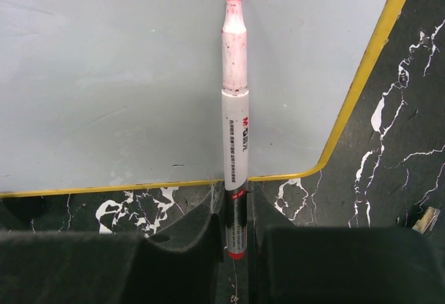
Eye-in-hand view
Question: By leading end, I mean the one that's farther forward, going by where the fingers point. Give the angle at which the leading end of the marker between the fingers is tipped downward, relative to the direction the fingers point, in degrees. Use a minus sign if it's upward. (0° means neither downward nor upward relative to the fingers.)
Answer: -73

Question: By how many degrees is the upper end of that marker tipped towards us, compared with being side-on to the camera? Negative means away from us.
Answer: 35

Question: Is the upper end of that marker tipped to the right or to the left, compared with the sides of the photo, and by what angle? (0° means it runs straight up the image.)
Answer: 1 degree left

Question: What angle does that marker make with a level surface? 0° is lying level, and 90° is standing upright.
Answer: 28 degrees

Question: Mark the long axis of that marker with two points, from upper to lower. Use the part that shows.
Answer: (233,0) and (238,259)

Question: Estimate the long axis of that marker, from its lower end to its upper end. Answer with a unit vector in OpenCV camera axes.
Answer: (-0.04, -0.85, -0.53)

